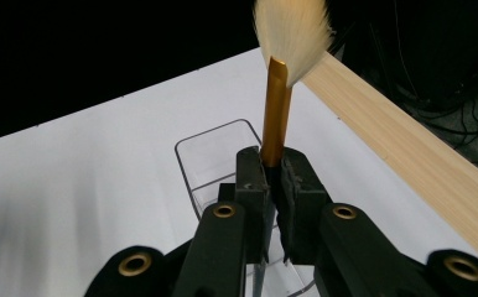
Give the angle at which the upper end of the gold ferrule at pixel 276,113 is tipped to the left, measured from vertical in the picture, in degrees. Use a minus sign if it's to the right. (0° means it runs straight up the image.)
-5
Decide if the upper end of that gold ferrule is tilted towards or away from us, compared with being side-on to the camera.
Towards us
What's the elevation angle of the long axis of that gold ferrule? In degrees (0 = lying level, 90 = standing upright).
65°
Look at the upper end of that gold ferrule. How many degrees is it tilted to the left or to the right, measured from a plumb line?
To the right by 5°
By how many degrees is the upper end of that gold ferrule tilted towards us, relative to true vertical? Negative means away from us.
-25
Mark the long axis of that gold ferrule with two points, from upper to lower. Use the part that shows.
281,57 and 271,166
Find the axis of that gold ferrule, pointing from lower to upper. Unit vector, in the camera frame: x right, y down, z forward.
(0.02, -0.89, -0.46)
